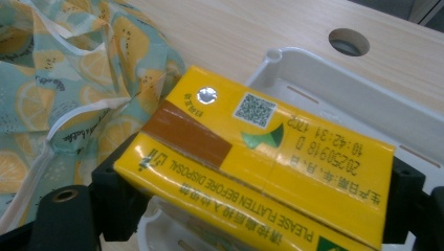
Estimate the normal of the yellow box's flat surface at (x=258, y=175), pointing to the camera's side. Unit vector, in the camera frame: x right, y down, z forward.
(0.01, -0.47, -0.88)
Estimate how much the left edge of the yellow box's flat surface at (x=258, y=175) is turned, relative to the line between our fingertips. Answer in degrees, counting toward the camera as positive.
0
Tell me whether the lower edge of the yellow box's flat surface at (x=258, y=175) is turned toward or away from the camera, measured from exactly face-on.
toward the camera
